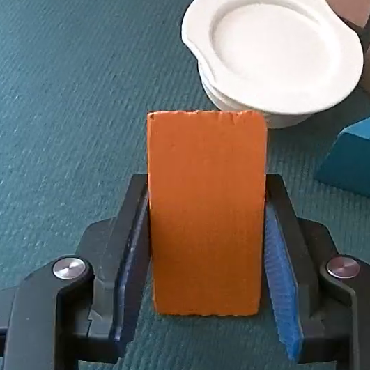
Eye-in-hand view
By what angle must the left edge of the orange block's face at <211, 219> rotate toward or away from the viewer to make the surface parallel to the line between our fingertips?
Turn it away from the viewer by 1°
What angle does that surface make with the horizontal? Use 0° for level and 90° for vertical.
43°
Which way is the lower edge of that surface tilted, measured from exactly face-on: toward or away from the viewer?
Away
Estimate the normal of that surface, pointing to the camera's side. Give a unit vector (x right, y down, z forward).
[-0.03, 0.31, -0.95]
